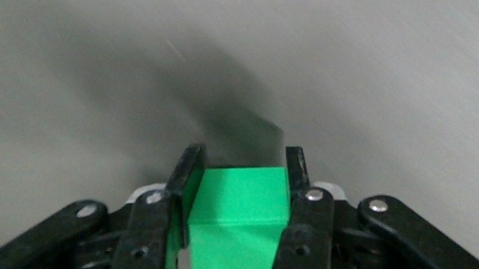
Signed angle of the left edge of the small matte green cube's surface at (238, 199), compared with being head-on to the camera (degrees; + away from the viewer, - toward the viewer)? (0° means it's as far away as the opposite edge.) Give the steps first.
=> Normal (right, down, forward): [-0.06, -0.82, -0.56]
Result: 5
